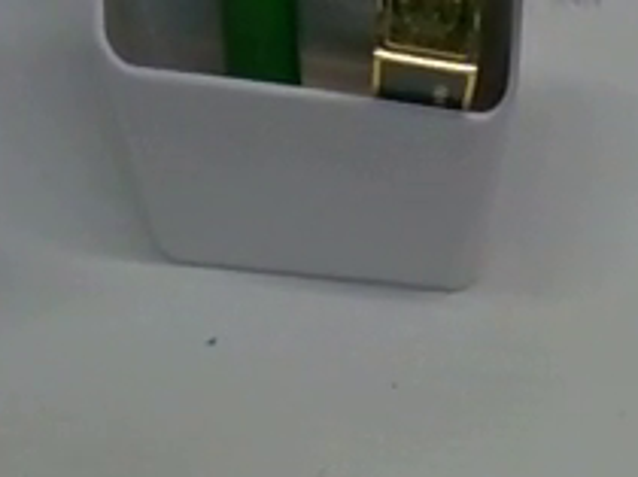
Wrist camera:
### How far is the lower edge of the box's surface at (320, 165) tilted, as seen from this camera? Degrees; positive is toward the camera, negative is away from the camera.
-52

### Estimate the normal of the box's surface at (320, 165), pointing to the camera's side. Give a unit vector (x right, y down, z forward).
x=-0.08, y=0.81, z=-0.58

